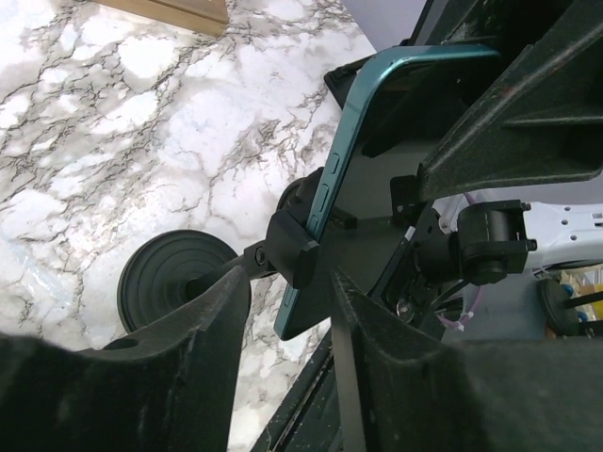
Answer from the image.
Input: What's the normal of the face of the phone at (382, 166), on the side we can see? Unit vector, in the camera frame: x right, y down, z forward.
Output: (0.58, 0.63, -0.52)
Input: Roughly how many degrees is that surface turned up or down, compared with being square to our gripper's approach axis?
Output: 2° down
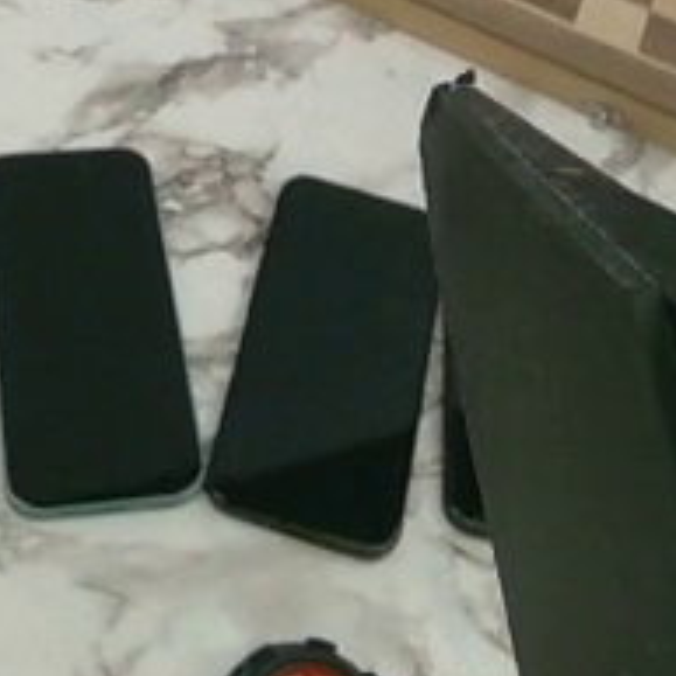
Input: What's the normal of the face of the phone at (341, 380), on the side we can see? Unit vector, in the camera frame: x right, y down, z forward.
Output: (0.24, -0.47, -0.85)
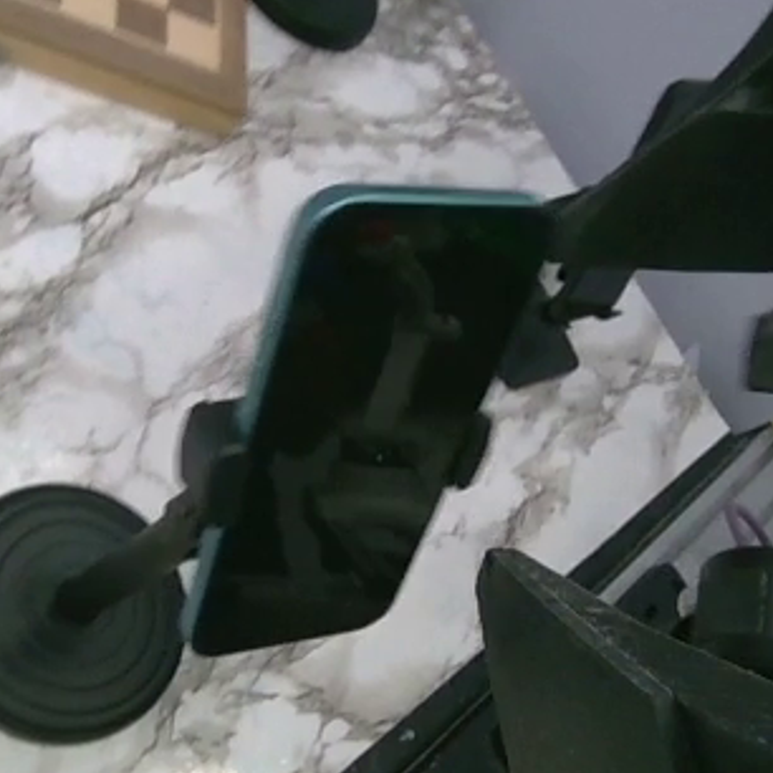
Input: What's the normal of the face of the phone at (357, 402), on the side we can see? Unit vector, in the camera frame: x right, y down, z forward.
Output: (0.45, 0.59, -0.67)
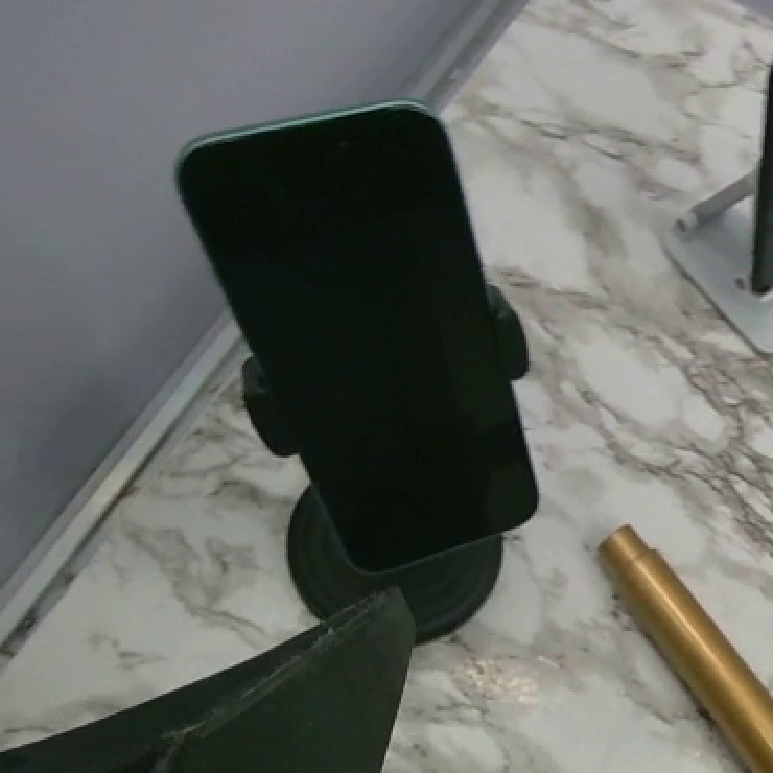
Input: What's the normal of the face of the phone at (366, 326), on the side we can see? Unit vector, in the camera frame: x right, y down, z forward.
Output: (0.12, 0.42, -0.90)
